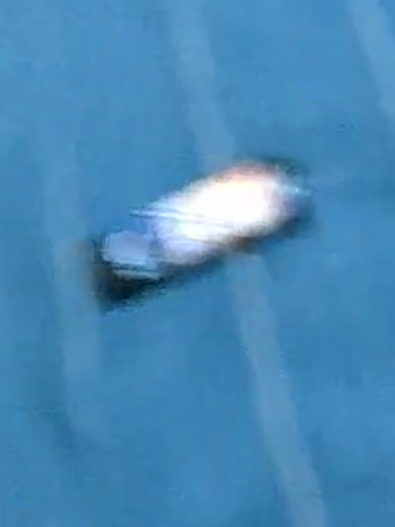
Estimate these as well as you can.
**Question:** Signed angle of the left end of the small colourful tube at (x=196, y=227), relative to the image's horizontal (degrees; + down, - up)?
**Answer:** 25

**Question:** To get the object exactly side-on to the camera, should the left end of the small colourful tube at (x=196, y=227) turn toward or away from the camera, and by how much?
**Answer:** Turn it toward the camera by 19°

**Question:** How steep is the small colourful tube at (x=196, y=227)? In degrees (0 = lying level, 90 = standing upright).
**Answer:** 1°

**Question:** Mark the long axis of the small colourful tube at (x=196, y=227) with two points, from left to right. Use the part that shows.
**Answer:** (x=94, y=277) and (x=302, y=181)

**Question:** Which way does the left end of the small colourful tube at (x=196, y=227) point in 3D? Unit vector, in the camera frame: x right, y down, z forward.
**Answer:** [-0.87, 0.37, 0.33]

